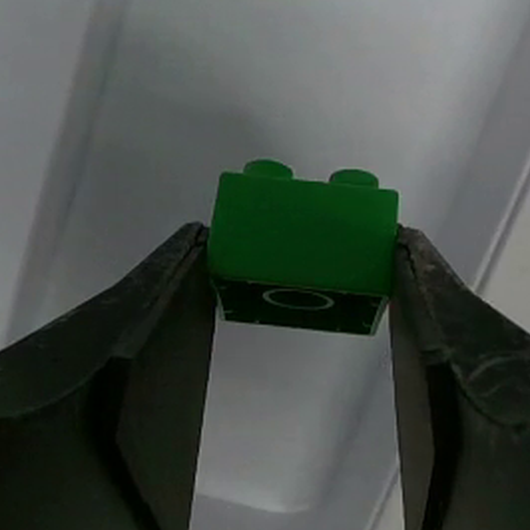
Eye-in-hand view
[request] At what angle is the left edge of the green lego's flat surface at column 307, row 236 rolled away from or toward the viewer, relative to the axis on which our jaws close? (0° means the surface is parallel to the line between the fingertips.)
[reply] 3° toward
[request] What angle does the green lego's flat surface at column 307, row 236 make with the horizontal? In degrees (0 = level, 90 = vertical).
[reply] 37°
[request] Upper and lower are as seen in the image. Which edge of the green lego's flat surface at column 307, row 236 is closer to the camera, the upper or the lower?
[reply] Lower
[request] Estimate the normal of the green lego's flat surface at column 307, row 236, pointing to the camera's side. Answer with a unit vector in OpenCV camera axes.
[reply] (-0.03, -0.22, -0.97)
